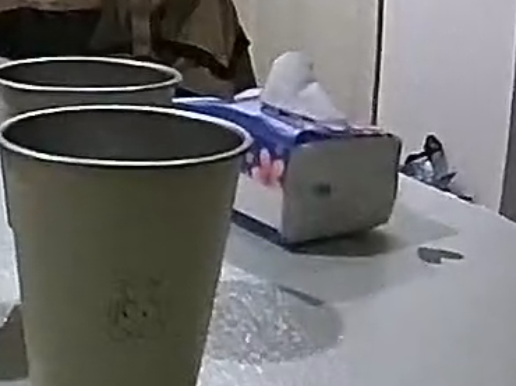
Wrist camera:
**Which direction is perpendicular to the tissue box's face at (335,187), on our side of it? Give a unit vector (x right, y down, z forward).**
[0.61, 0.24, -0.76]

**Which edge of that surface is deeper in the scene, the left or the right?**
right

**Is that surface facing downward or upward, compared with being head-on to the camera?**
down

